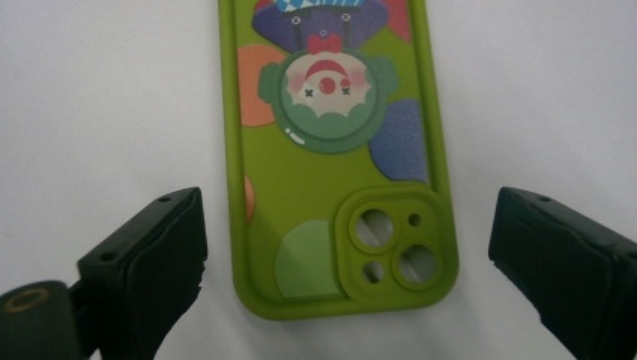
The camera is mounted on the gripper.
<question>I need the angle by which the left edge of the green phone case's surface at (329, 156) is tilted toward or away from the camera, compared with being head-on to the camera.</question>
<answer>2 degrees toward the camera</answer>
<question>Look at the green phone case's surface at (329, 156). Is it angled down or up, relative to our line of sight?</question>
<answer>up</answer>
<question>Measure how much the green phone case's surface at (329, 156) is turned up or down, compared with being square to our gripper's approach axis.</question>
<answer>24 degrees up</answer>
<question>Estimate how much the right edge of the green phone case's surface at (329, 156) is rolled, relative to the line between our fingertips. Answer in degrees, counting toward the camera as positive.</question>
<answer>1</answer>
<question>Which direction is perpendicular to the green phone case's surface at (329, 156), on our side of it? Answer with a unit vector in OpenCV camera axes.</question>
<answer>[-0.01, -0.10, -0.99]</answer>
